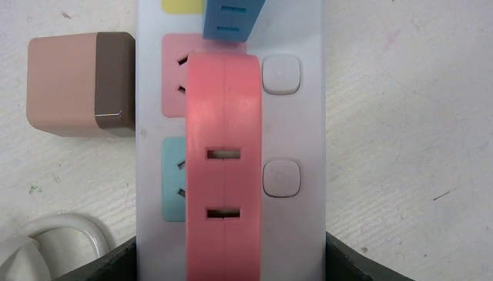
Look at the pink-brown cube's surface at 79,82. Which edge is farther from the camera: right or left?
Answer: left
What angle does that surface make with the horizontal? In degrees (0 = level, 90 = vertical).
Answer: 4 degrees
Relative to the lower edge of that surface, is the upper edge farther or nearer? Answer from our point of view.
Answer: farther
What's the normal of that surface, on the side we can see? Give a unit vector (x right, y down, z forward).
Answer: [-0.08, -0.15, -0.98]
